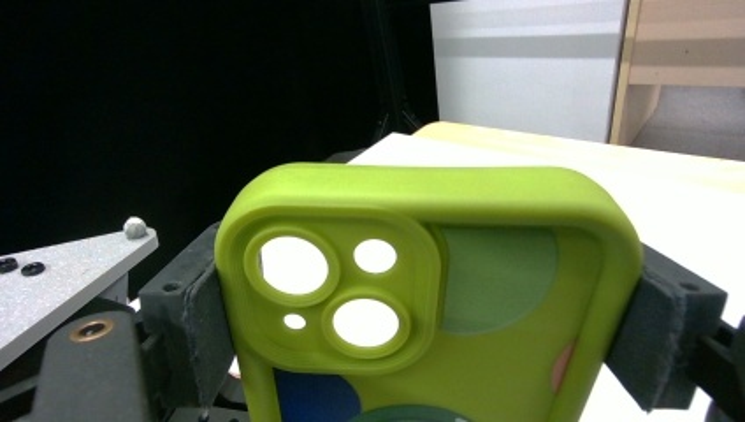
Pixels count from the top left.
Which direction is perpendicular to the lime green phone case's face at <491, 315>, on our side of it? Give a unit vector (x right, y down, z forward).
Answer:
x=-0.04, y=0.39, z=-0.92
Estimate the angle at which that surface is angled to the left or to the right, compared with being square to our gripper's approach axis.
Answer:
3 deg to the left
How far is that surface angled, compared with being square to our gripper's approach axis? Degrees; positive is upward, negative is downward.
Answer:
-6
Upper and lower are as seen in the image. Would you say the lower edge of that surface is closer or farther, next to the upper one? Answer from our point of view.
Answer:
Farther
